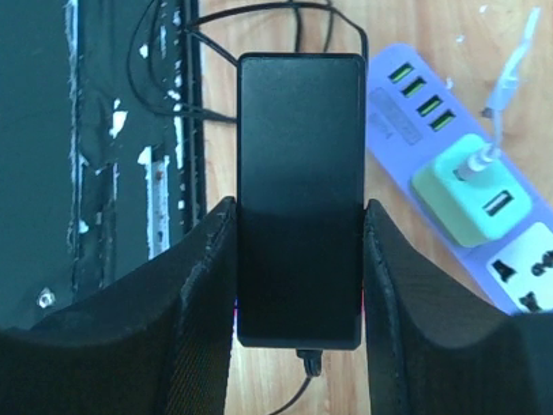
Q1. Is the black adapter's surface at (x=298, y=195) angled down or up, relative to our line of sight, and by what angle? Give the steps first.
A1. Normal (right, down, forward): (-0.13, 0.17, -0.98)
Result: down by 9 degrees

